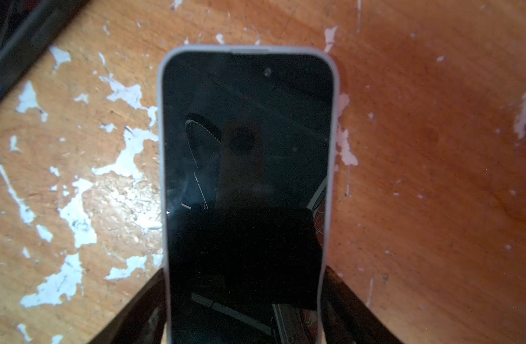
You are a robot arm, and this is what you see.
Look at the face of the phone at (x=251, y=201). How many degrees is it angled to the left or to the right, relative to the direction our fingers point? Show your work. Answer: Normal (right, down, forward): (0.12, 0.12, -0.99)
Fingers: (-0.09, -0.47, 0.88)
Result: To the right by 1°
